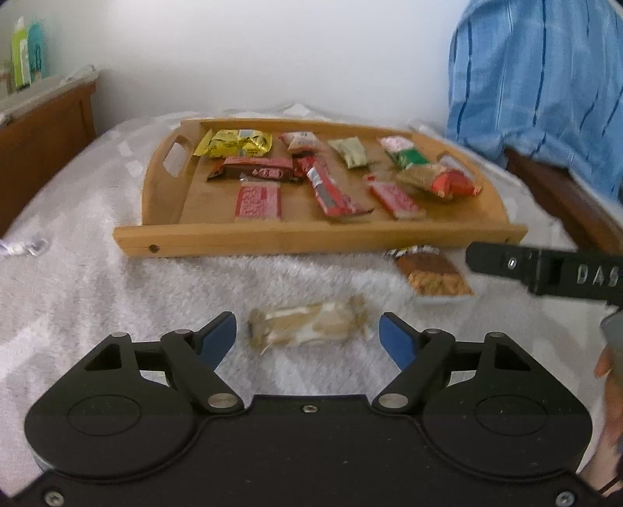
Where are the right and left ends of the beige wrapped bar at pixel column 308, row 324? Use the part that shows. column 368, row 314 and column 248, row 331
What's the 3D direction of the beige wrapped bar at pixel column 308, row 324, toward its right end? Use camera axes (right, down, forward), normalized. [0.98, -0.11, 0.16]
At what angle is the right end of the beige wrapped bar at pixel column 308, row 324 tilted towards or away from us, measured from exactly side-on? Away by 7°.
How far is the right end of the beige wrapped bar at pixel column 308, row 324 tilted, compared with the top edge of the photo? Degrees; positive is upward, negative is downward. 8
